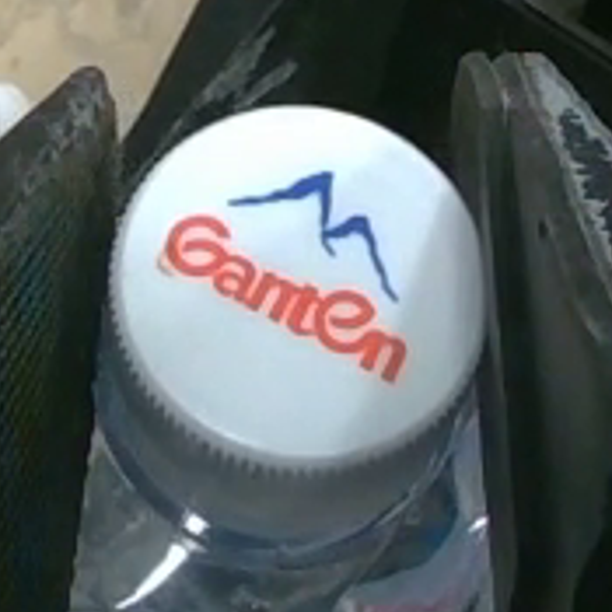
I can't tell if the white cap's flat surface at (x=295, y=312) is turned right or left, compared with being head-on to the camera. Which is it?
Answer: right
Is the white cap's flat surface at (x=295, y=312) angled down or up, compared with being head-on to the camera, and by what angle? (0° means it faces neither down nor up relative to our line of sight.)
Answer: up by 21 degrees
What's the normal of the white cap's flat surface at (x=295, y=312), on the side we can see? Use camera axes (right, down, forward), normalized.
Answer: x=0.18, y=-0.36, z=-0.92
